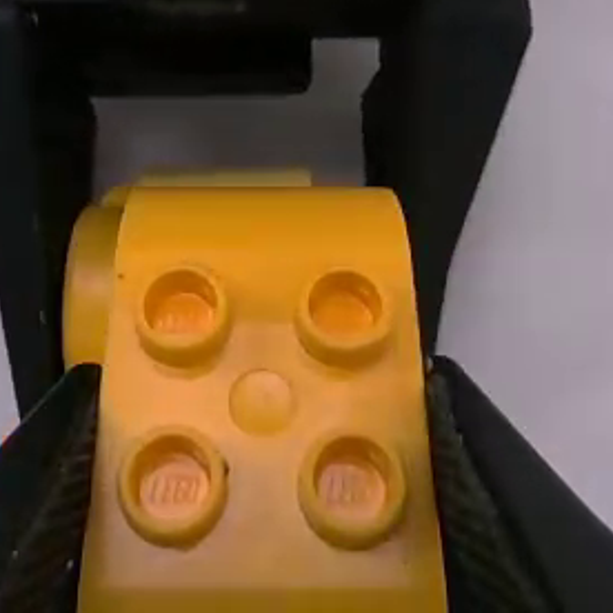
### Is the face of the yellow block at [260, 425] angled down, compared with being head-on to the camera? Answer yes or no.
No

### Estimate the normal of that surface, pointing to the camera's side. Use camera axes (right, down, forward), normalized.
(0.01, -0.34, -0.94)

